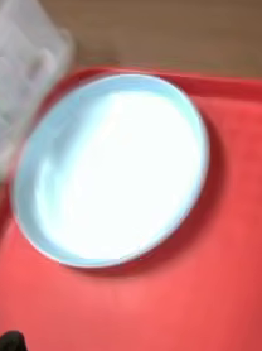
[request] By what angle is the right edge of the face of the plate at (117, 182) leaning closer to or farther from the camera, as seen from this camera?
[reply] 26 deg closer to the camera
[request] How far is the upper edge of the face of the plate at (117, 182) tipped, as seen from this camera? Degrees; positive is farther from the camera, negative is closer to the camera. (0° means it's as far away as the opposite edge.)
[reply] 24
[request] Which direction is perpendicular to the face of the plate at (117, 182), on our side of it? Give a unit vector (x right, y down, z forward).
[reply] (-0.38, -0.39, -0.84)
